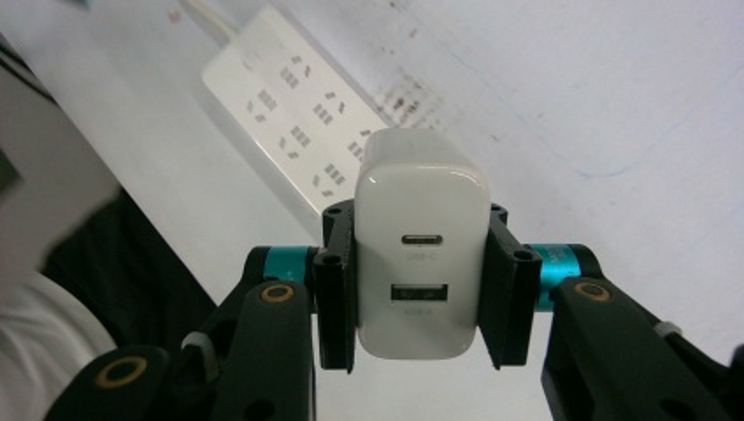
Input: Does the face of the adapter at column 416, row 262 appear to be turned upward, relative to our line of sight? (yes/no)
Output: No
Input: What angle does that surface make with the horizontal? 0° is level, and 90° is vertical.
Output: 22°
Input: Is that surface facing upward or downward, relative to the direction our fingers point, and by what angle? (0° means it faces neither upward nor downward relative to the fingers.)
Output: 0°
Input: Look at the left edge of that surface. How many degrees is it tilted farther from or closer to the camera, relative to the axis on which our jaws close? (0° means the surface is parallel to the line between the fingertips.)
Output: 1° farther
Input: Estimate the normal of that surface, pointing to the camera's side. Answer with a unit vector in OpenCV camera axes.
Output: (-0.02, 0.32, -0.95)
